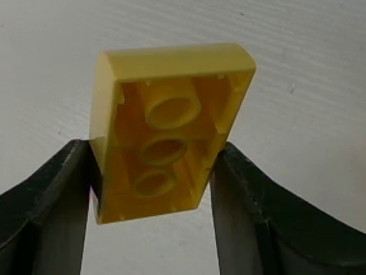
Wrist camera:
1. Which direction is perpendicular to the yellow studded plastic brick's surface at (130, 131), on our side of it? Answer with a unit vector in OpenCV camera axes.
(0.31, 0.76, -0.58)
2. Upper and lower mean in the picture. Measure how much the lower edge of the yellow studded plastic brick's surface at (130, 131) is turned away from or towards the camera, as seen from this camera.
away from the camera by 51 degrees
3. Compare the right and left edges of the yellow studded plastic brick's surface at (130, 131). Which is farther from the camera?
the right edge
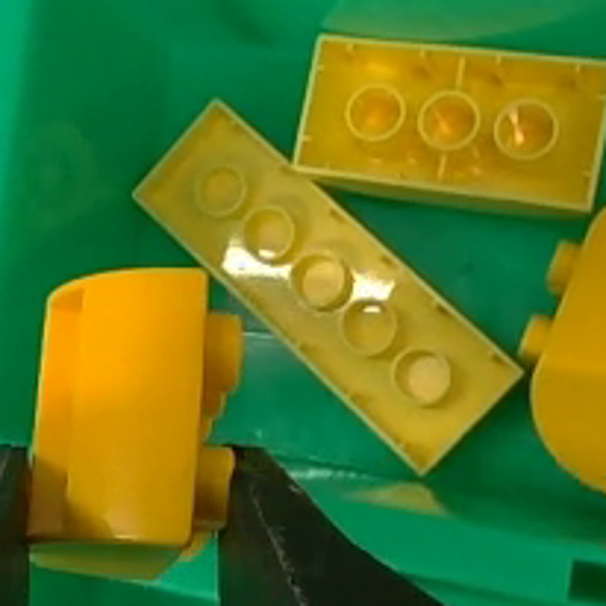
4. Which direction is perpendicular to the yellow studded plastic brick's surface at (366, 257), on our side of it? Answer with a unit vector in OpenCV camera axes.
(-0.26, -0.09, -0.96)
